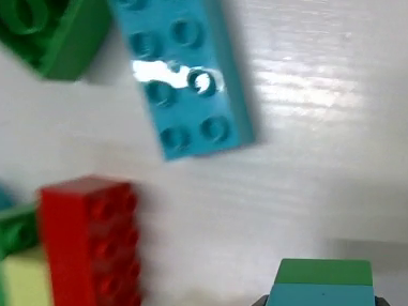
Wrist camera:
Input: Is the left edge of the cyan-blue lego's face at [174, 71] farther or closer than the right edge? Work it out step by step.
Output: Normal (right, down, forward): (-0.37, 0.11, -0.92)
Result: farther
